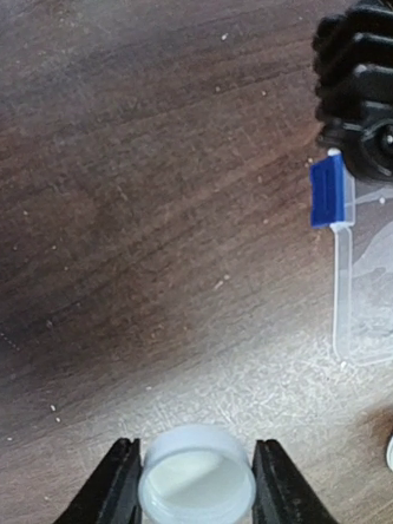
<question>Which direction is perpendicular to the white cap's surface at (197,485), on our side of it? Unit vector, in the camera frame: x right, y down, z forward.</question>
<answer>x=0.00, y=-0.07, z=-1.00</answer>
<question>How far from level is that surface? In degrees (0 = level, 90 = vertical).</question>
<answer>7°.</answer>
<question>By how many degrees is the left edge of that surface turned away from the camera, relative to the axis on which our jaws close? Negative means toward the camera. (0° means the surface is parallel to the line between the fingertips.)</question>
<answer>0</answer>
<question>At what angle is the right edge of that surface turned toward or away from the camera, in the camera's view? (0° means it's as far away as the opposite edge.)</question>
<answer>0°.</answer>
